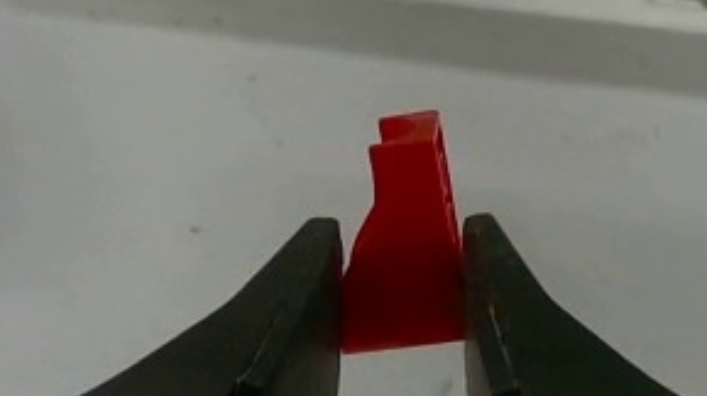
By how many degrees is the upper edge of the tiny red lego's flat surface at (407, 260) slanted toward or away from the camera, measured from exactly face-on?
14 degrees toward
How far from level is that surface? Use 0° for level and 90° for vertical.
11 degrees
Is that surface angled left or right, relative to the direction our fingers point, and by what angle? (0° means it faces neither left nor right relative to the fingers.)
8 degrees left
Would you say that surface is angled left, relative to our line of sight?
yes
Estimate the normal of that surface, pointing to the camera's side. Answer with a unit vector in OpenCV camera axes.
(-0.19, 0.17, -0.97)
